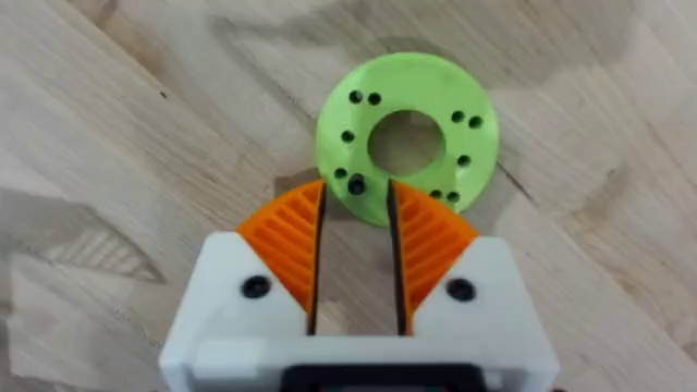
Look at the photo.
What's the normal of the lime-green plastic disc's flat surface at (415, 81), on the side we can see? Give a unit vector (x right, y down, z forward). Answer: (-0.02, 0.31, -0.95)
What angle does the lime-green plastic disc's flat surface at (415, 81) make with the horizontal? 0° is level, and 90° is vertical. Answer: 2 deg
